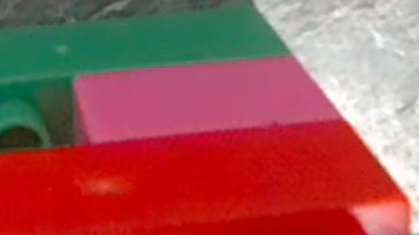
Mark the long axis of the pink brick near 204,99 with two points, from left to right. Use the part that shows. 75,111 and 337,87
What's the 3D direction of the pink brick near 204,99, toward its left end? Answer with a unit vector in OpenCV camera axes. (-0.98, 0.09, -0.19)
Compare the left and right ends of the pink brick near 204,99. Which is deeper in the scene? right
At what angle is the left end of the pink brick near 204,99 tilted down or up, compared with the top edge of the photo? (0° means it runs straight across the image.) 5° down
